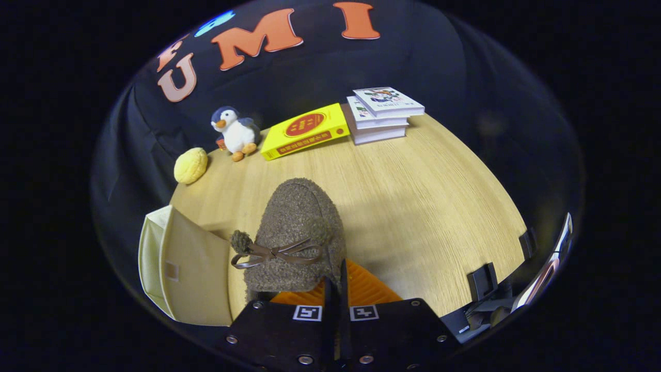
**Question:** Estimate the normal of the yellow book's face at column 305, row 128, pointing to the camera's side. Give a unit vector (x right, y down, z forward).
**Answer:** x=-0.32, y=-0.55, z=-0.77

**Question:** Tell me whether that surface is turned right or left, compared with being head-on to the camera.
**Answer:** Left

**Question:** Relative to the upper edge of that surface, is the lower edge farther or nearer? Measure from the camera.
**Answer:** Nearer

